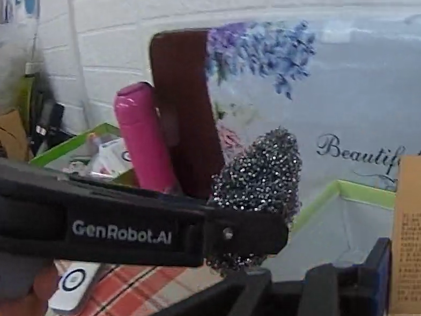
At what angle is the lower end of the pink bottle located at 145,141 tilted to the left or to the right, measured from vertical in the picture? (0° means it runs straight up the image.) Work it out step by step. Ends: lower 163,197; upper 131,84
Result: to the right by 16°
